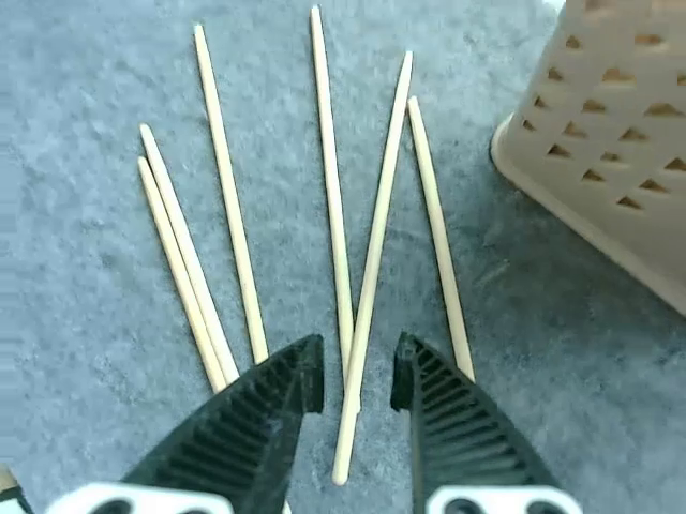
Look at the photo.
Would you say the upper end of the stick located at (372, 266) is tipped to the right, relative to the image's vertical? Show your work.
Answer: Ends: upper (407, 51); lower (337, 484)
Result: Yes.
